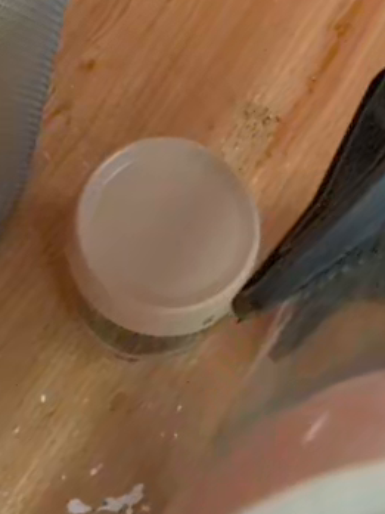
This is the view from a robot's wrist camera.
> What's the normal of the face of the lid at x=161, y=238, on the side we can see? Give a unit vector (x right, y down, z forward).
(0.16, -0.37, -0.92)
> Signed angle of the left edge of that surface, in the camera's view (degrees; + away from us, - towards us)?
-8
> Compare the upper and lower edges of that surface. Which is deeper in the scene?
The upper edge
